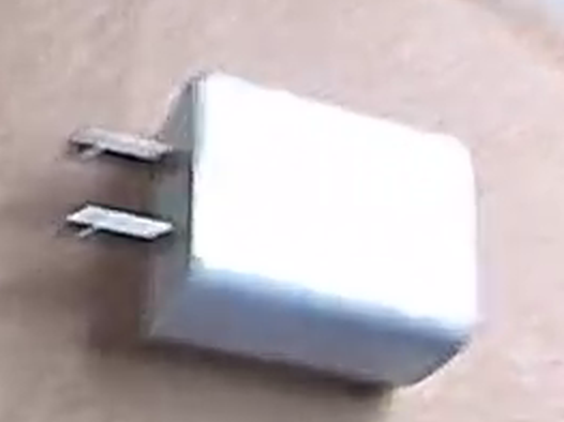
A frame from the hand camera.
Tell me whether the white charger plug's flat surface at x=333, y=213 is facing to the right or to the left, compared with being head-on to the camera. to the right
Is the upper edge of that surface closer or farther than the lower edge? farther
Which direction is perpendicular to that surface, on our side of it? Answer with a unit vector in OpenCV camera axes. x=0.43, y=-0.42, z=-0.80
